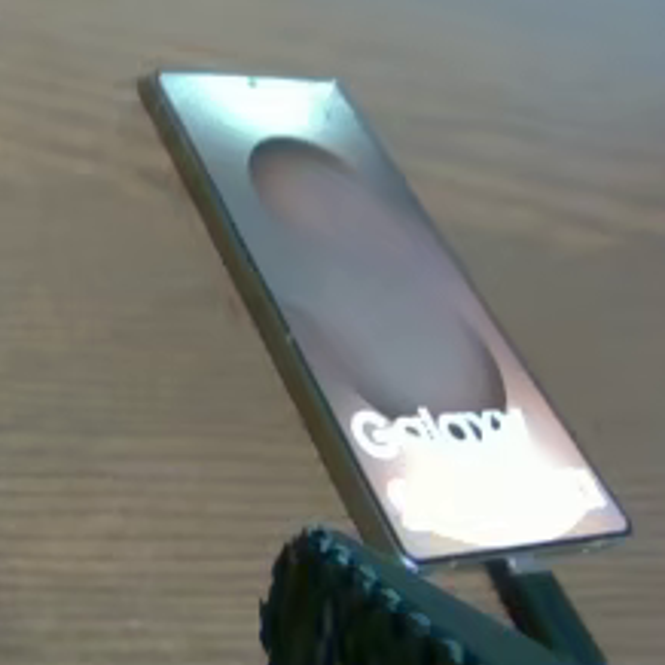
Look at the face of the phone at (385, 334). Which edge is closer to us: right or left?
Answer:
The left edge
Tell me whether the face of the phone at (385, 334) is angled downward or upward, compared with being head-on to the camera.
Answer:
Upward
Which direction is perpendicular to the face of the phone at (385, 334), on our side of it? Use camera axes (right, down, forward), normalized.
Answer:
x=0.59, y=-0.51, z=-0.62
